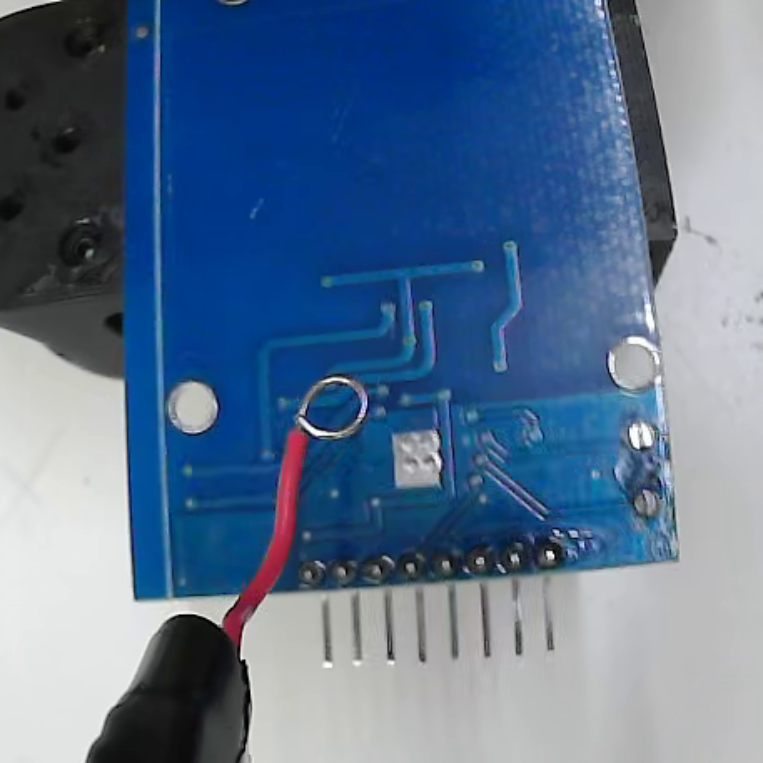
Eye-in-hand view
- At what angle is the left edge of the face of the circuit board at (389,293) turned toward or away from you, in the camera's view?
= 7° away.
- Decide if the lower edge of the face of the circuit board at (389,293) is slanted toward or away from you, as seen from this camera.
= Toward.
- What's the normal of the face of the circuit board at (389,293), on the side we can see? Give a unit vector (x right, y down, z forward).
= x=-0.12, y=-0.14, z=-0.98
